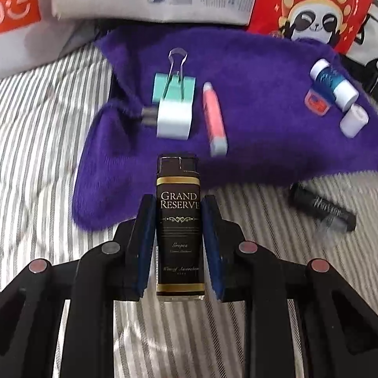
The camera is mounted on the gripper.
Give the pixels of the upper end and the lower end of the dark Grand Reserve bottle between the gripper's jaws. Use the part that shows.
<177, 155> and <180, 301>
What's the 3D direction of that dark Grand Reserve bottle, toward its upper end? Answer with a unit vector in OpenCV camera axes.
[-0.04, -0.94, 0.33]
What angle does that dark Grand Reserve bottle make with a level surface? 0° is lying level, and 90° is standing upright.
5°
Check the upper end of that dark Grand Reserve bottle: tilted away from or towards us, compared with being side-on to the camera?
Away
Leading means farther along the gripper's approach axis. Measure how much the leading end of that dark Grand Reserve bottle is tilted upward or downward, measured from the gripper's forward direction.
44° up
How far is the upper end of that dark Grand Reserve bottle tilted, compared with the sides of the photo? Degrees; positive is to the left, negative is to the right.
1
